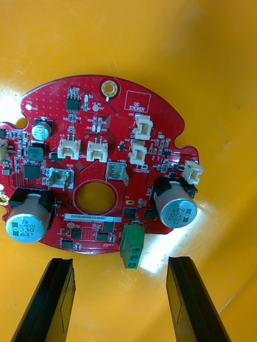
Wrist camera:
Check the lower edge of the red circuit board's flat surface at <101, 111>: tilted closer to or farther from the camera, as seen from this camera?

farther

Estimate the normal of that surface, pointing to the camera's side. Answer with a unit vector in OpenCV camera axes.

[0.12, 0.46, -0.88]

